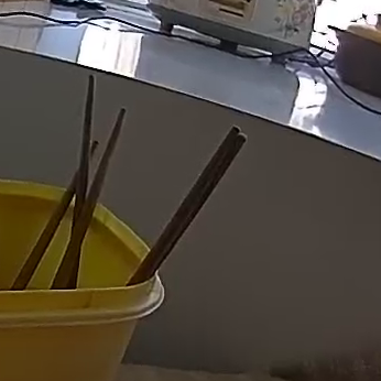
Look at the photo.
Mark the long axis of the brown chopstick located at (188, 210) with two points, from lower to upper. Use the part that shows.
(133, 288) and (241, 131)

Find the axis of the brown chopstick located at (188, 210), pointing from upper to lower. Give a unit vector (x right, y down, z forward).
[-0.55, 0.79, 0.27]

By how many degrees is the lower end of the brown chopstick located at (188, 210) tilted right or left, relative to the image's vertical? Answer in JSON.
{"direction": "left", "degrees": 35}

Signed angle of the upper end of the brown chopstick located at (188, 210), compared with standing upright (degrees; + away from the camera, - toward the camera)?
1

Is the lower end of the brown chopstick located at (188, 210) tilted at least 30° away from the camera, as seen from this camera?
no

